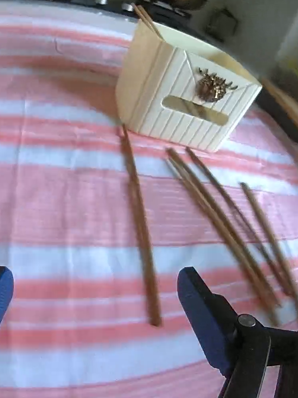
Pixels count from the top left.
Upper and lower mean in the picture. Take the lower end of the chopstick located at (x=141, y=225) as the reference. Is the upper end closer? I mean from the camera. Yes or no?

no

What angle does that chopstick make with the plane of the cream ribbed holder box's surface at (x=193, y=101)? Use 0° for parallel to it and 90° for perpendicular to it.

87°

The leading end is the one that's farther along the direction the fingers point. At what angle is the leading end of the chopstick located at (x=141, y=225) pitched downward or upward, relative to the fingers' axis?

up by 41°

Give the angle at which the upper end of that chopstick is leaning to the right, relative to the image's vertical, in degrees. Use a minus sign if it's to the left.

-10

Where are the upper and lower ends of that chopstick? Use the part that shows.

(x=121, y=123) and (x=156, y=326)

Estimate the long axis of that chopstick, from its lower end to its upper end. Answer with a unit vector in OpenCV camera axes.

x=-0.18, y=-0.82, z=0.55

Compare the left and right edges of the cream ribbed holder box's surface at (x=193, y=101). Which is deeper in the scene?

right

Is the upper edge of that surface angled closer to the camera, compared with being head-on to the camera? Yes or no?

yes

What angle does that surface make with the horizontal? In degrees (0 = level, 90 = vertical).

90°

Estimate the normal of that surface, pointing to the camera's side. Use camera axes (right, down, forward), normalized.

x=0.13, y=0.81, z=-0.58

